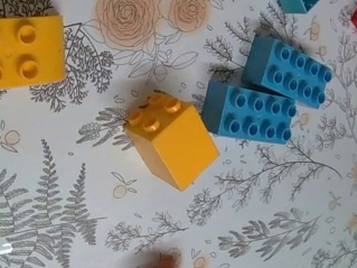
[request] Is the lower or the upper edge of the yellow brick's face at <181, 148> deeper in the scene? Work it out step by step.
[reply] Normal (right, down, forward): x=0.57, y=0.26, z=-0.78
Result: The lower edge.
